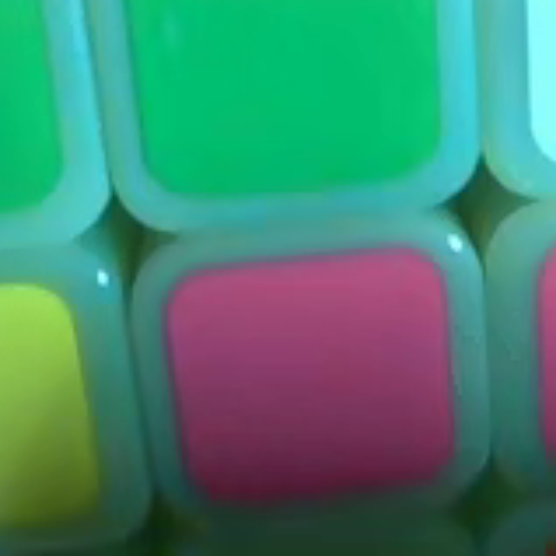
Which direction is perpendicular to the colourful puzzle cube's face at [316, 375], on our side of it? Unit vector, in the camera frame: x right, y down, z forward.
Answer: x=0.01, y=0.54, z=-0.84
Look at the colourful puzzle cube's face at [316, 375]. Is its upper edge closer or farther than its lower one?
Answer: Closer.
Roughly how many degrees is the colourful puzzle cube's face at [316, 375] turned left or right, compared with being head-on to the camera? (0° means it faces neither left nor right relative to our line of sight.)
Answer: Right by 3°.
